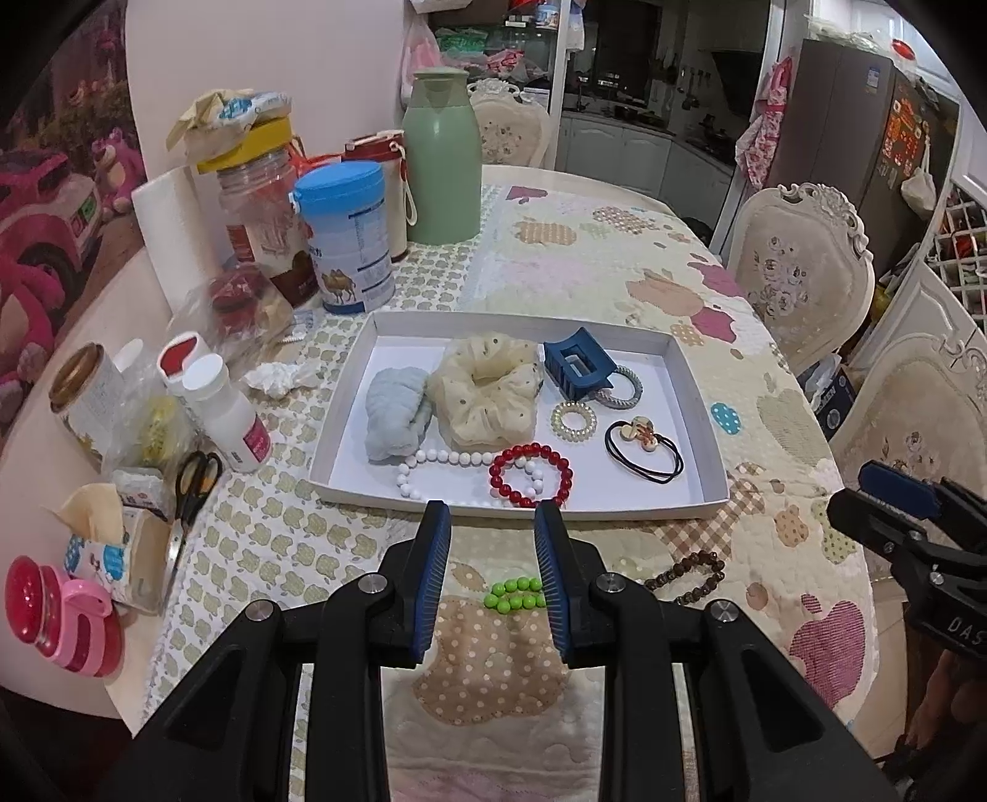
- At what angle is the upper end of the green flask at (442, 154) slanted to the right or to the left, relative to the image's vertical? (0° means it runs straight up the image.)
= Left by 6°
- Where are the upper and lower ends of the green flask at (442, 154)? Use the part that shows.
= (433, 67) and (452, 243)
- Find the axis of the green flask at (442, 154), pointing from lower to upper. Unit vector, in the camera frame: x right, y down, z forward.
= [-0.05, -0.71, -0.70]
